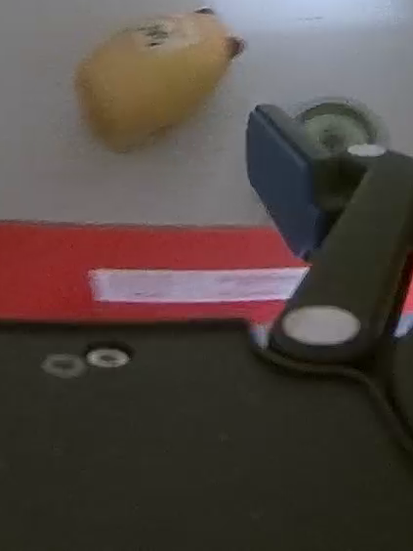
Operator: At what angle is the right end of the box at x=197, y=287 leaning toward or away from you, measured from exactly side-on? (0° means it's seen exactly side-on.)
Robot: Away by 1°.
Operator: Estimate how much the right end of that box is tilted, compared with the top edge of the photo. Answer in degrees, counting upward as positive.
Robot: 1
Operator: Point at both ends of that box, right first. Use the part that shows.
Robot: x=307, y=282 and x=88, y=287
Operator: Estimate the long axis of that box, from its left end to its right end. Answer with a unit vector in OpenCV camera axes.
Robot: [1.00, -0.01, 0.03]
